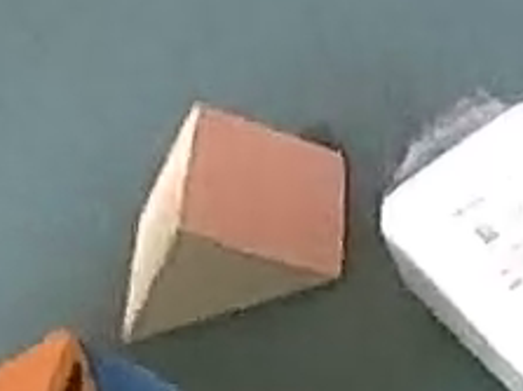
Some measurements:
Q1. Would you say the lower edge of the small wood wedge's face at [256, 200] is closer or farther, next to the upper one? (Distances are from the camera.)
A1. closer

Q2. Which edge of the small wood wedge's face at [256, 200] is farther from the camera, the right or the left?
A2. the right edge

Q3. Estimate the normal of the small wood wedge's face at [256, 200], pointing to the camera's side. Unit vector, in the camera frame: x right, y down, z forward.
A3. (0.36, -0.67, -0.64)

